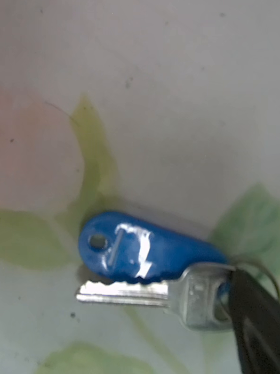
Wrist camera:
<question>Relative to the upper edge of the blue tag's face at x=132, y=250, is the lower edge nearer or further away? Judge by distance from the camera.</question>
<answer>Further away</answer>
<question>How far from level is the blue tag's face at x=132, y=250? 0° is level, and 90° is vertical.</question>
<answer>1°</answer>
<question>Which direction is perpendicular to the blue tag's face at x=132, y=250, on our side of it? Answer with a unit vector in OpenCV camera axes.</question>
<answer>[0.02, 0.40, -0.92]</answer>
